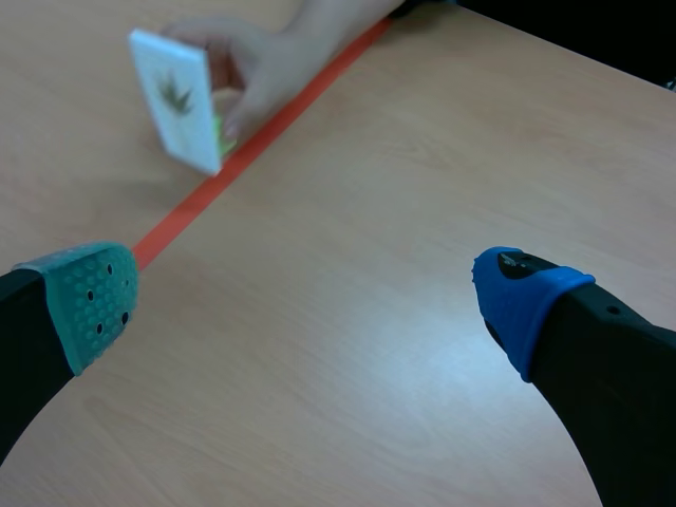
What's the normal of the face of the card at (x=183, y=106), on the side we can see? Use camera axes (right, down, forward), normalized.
[-0.39, 0.69, -0.61]

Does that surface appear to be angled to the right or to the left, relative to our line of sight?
Left

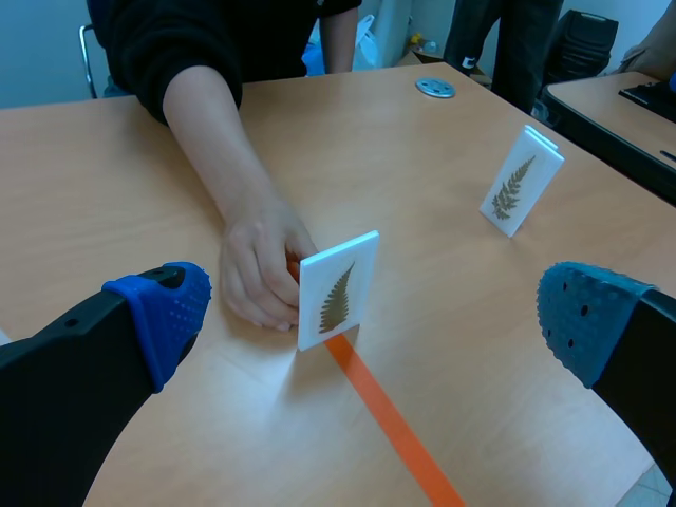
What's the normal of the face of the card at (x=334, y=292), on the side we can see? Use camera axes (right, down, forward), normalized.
[0.56, 0.59, -0.58]

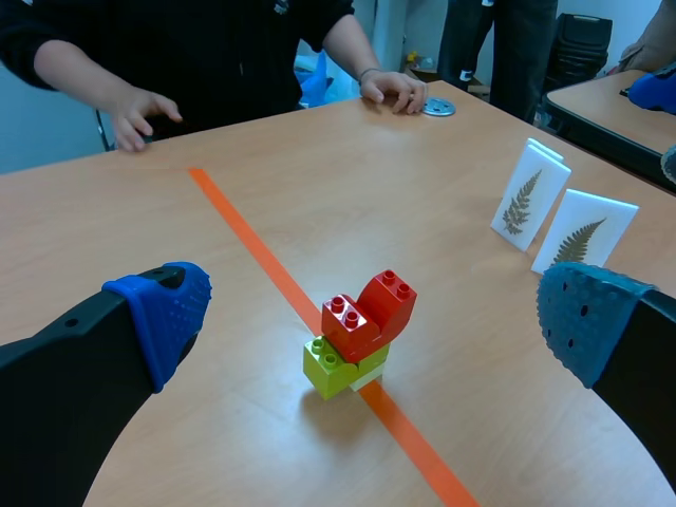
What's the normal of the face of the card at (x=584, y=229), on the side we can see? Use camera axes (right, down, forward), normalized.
[-0.55, 0.53, -0.65]

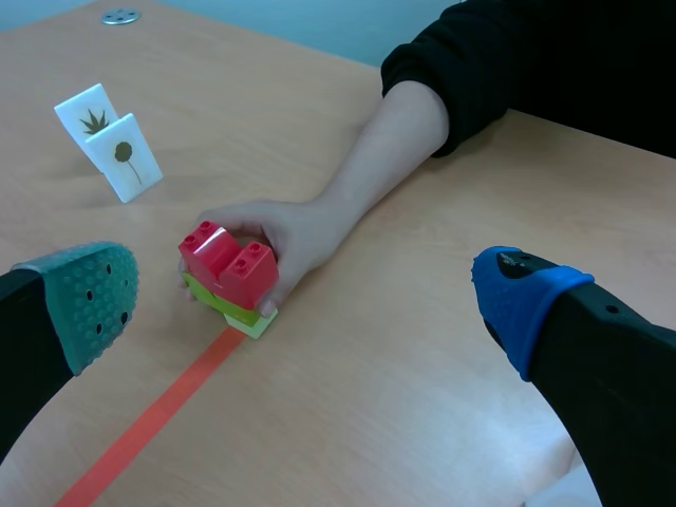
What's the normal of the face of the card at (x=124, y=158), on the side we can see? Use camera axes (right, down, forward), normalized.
[0.81, 0.46, -0.36]

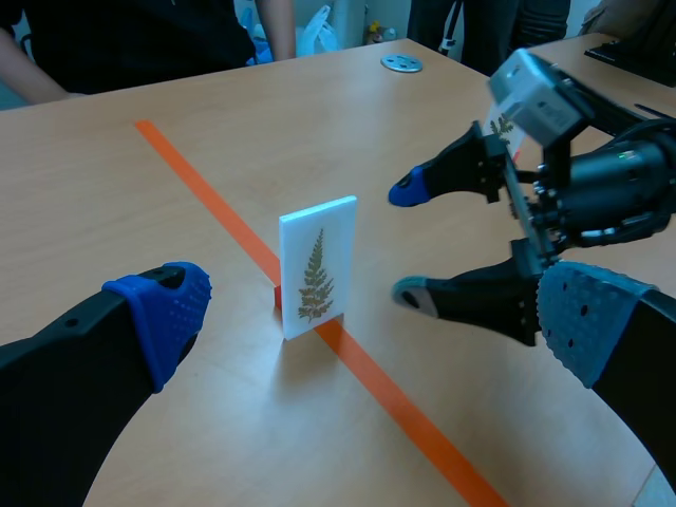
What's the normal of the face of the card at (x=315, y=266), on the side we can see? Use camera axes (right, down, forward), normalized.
[0.56, 0.50, -0.65]

